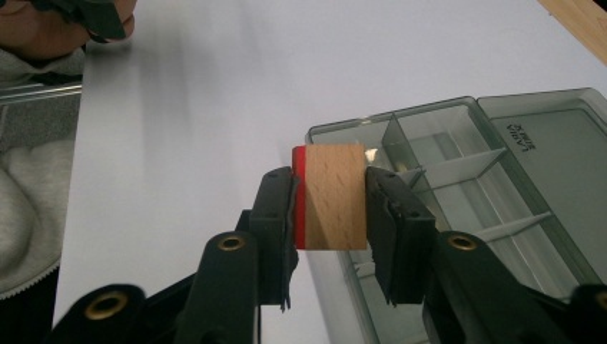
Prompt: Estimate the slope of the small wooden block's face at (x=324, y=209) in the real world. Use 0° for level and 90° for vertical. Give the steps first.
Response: Normal (right, down, forward): (-0.18, 0.08, -0.98)
Up: (0.01, -0.48, -0.88)
Result: 35 degrees

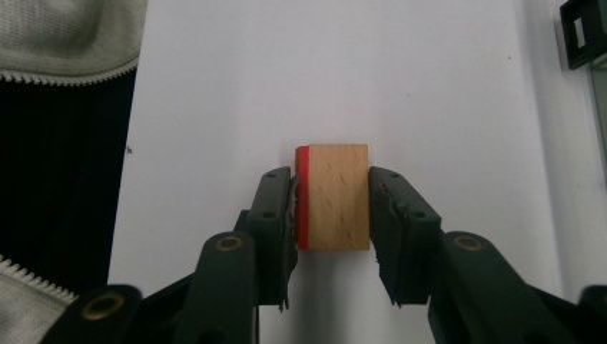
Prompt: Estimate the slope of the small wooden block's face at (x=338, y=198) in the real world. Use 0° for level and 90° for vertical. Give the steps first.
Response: Normal (right, down, forward): (0.02, -0.15, -0.99)
Up: (-0.03, -0.19, -0.98)
Result: 4 degrees

